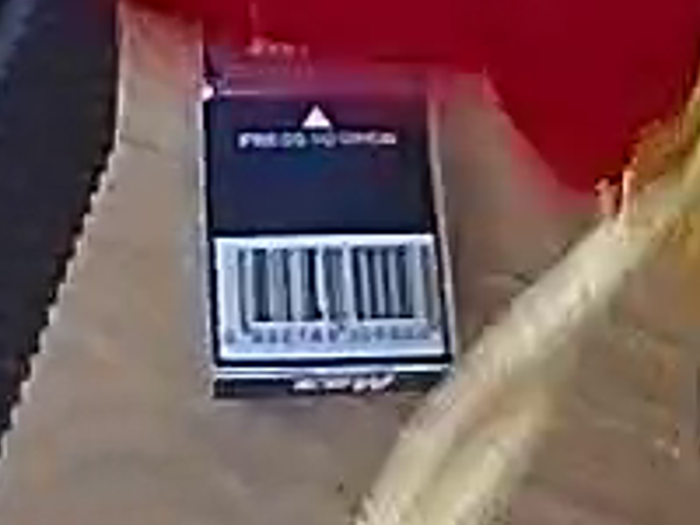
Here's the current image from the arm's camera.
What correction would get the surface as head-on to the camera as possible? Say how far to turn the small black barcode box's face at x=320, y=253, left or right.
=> 0°.
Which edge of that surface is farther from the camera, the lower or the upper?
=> Upper.
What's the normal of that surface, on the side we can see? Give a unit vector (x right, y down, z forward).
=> x=0.01, y=-0.39, z=-0.92
